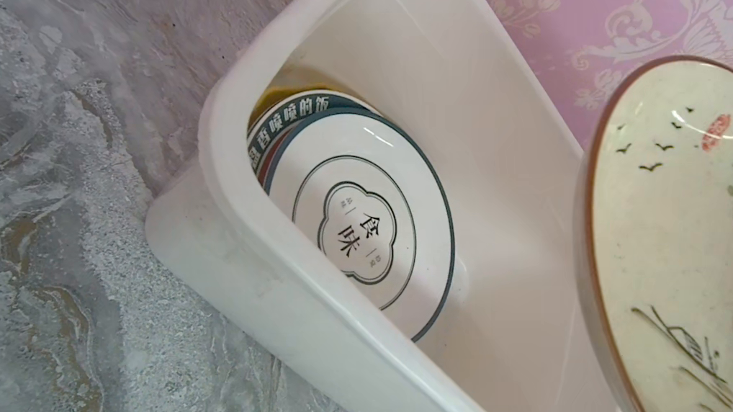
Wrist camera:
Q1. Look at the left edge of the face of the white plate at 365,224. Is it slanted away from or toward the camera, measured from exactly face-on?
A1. toward the camera

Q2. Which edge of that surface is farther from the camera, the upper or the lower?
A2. the upper edge

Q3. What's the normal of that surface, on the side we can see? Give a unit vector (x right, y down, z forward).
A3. (0.59, -0.18, -0.79)

